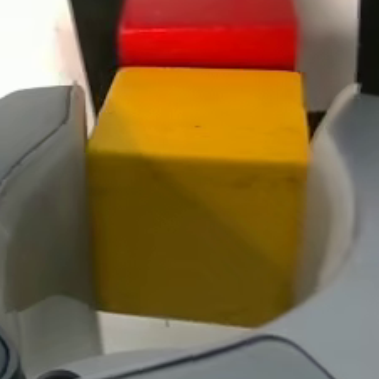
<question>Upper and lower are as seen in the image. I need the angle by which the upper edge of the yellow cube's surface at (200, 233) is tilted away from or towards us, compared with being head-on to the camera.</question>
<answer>28 degrees towards</answer>
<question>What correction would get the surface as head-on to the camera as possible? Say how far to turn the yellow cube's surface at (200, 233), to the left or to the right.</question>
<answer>Turn it 4 degrees right</answer>
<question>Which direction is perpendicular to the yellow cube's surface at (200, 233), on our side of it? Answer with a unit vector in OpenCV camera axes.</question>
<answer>[-0.07, 0.41, -0.91]</answer>
